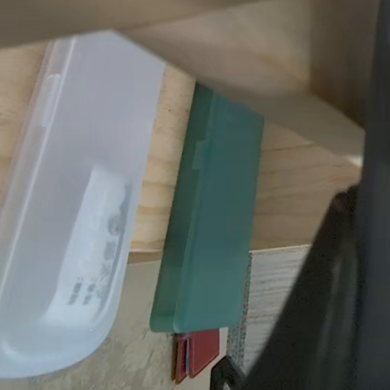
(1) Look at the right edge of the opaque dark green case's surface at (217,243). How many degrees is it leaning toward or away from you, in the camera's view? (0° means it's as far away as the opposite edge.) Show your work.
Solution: Normal (right, down, forward): (0.77, -0.02, -0.64)
Result: away by 52°
